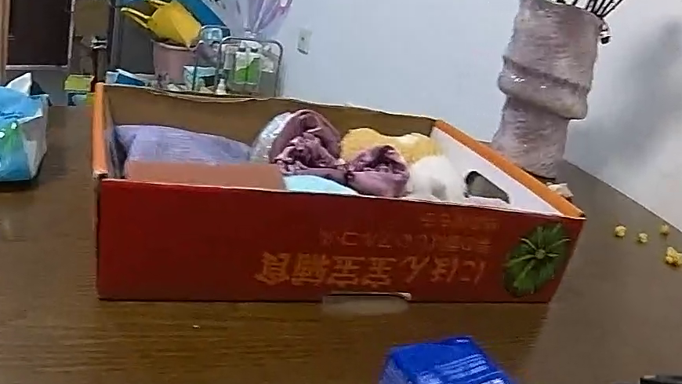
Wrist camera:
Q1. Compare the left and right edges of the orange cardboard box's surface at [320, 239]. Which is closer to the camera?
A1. Left.

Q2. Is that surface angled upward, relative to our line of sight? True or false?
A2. False.

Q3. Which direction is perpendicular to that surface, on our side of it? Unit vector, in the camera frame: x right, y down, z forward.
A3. x=0.34, y=0.45, z=-0.83

